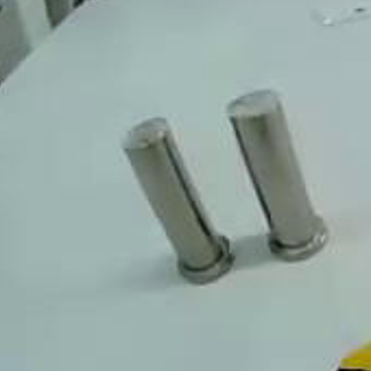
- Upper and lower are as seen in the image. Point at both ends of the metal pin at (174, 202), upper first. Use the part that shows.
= (138, 124) and (217, 277)
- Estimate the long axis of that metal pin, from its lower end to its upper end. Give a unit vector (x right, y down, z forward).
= (-0.38, -0.77, -0.51)
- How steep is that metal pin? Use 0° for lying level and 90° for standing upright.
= 89 degrees
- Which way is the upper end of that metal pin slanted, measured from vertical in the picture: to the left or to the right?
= to the left
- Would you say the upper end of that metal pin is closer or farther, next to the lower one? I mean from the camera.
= closer
